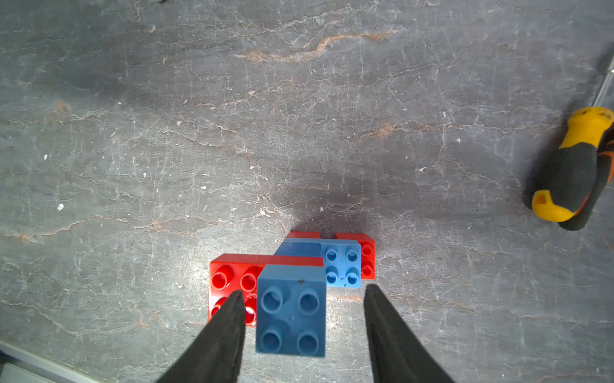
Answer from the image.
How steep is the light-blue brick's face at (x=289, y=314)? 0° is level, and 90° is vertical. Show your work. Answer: Normal (right, down, forward): [-0.04, -0.11, -0.99]
Up: [-0.03, -0.03, -1.00]
Result: 5°
